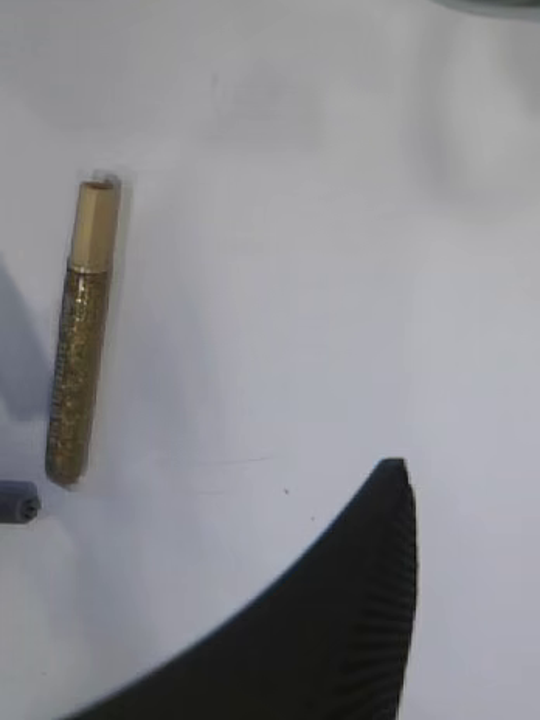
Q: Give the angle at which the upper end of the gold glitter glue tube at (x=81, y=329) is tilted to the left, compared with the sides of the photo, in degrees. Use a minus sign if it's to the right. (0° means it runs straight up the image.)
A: -7
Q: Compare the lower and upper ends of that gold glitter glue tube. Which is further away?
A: lower
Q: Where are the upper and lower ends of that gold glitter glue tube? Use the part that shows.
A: (x=99, y=178) and (x=63, y=484)
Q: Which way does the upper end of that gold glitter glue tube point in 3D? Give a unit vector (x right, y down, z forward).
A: x=0.17, y=-0.90, z=-0.41
